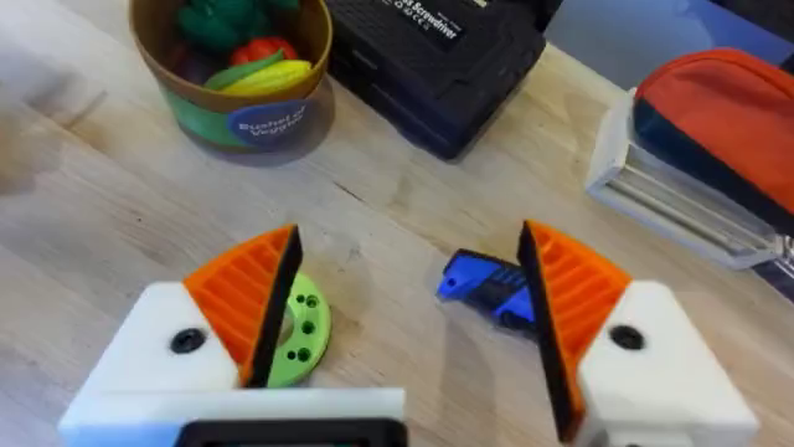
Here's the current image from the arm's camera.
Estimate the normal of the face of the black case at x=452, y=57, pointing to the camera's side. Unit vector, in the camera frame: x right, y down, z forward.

[0.23, -0.39, -0.89]

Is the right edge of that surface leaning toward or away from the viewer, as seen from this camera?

Away

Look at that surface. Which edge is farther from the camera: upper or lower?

Upper

